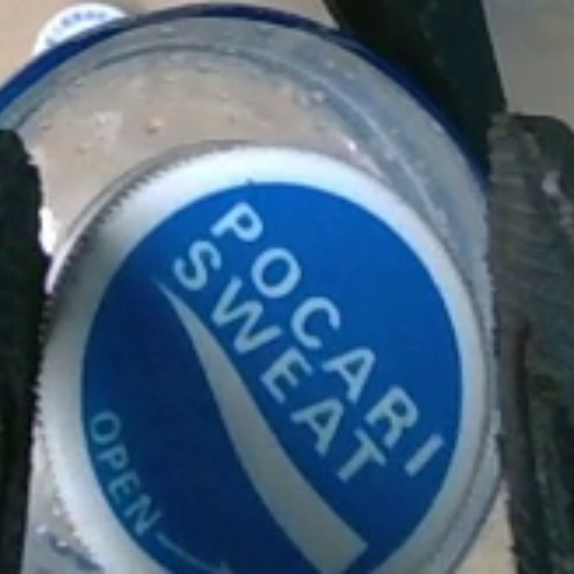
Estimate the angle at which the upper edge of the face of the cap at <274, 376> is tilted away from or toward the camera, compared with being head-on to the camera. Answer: 8° toward the camera
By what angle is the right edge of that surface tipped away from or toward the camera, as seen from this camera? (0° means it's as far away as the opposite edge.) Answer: 4° away from the camera
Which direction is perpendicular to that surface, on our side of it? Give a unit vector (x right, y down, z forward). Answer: [0.07, 0.08, -0.99]
